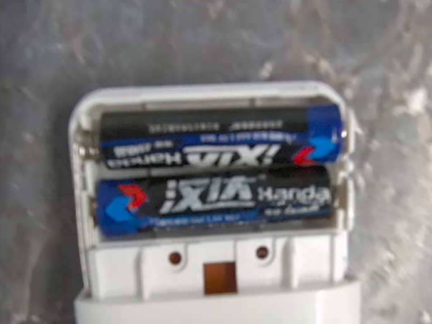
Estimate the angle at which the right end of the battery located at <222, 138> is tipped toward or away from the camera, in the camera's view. 6° away
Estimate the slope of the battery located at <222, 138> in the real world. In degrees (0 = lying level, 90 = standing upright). 3°
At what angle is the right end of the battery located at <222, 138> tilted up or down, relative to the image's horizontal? 1° up
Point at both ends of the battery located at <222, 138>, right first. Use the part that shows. <345, 137> and <99, 139>
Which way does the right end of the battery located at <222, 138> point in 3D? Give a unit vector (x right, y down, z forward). (1.00, -0.02, 0.08)
